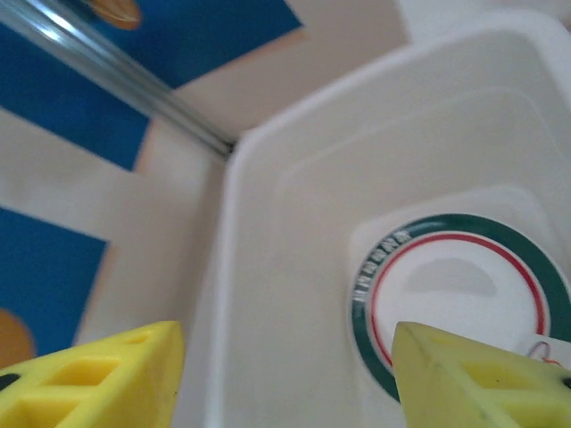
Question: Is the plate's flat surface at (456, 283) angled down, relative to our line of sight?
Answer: no

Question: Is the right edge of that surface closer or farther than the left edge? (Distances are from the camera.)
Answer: closer

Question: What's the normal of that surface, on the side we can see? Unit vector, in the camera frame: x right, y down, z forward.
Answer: (-0.62, -0.39, -0.68)

